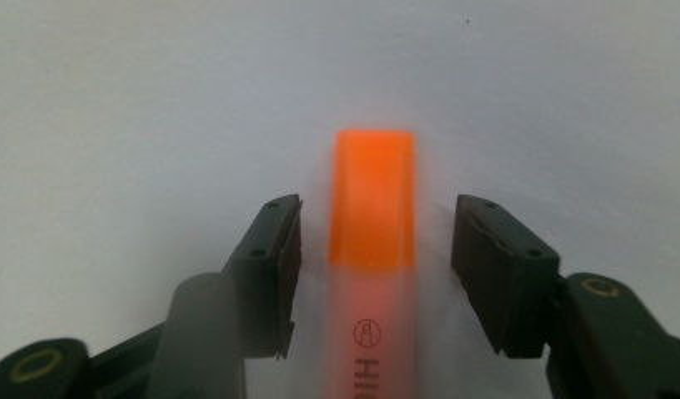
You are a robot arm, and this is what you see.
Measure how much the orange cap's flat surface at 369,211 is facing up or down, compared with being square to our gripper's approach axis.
up by 31°
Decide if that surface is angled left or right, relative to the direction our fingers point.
left
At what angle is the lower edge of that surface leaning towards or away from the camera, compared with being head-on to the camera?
towards by 11°
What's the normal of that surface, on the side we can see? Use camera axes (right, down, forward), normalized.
x=-0.13, y=-0.23, z=-0.96
